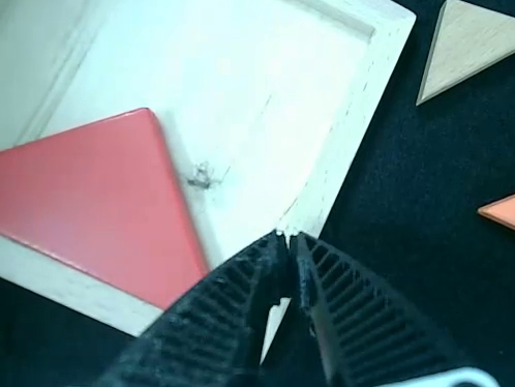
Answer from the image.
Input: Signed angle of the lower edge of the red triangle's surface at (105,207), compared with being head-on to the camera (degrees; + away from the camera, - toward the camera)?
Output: 0
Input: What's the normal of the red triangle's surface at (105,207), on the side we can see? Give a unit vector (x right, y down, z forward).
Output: x=-0.07, y=-0.03, z=-1.00
